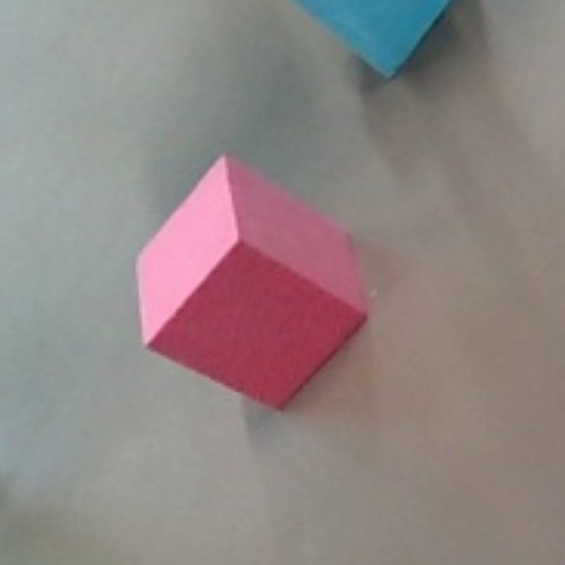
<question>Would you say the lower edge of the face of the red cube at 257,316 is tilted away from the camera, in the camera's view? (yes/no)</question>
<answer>Yes.</answer>
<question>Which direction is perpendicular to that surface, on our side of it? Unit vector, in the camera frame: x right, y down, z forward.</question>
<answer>(0.11, 0.55, -0.83)</answer>
